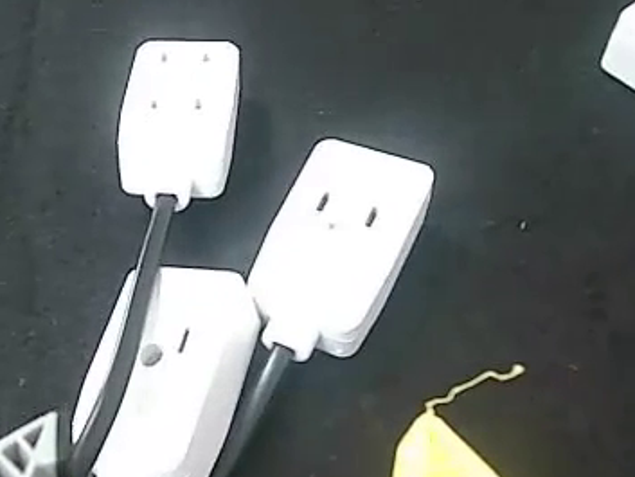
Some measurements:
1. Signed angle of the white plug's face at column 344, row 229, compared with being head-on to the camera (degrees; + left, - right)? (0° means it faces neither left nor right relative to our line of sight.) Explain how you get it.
Normal (right, down, forward): [0.06, -0.52, -0.85]
Result: -6
